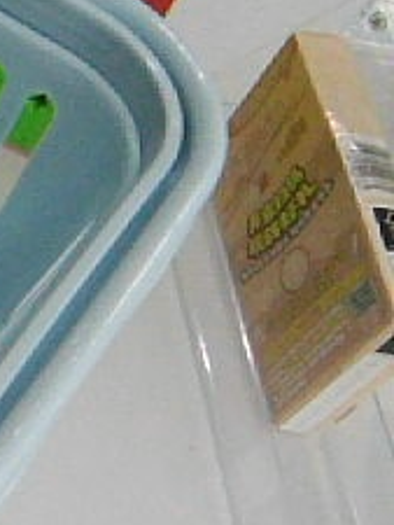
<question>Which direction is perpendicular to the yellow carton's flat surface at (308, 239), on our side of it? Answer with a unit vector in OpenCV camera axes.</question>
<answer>(-0.87, -0.13, -0.48)</answer>
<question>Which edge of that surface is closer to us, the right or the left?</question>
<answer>right</answer>
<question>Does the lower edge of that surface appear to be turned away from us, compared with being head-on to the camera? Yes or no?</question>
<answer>no</answer>
